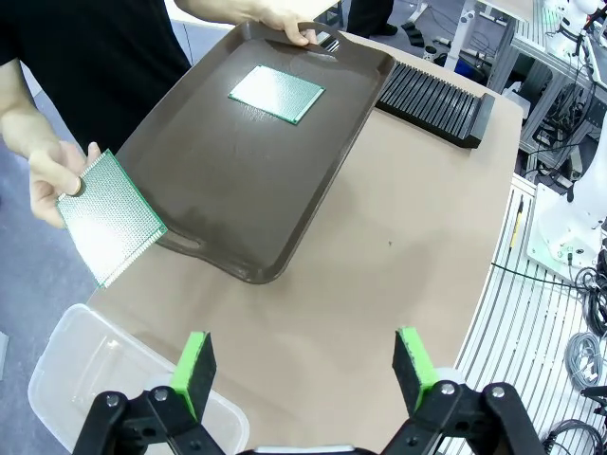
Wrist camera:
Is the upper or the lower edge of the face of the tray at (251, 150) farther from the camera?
The upper edge
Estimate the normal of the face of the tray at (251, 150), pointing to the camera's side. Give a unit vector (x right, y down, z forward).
[-0.04, -0.40, -0.92]
